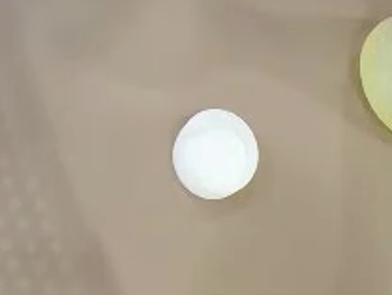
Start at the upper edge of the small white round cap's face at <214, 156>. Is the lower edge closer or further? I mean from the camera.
Closer
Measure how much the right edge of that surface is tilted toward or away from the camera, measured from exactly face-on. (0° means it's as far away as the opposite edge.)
27° away from the camera
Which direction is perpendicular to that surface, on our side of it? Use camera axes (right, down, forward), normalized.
x=0.41, y=-0.27, z=-0.87
